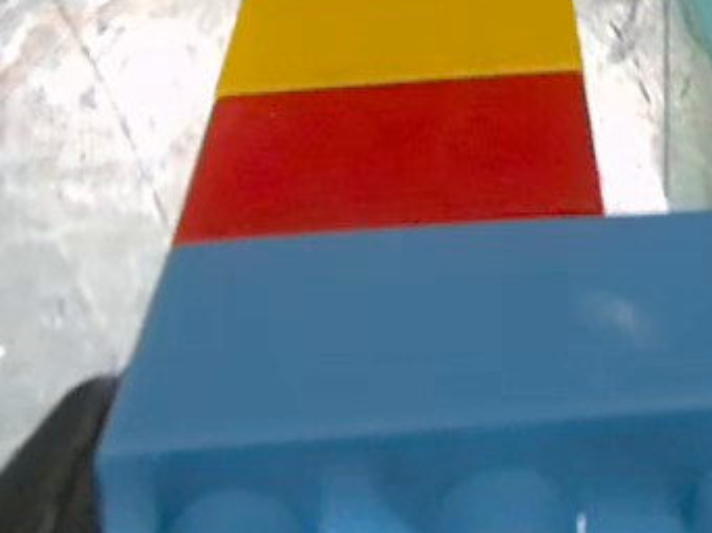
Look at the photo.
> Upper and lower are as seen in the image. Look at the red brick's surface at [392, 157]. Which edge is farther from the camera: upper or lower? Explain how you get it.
Normal (right, down, forward): x=-0.06, y=-0.79, z=-0.61
Result: the upper edge
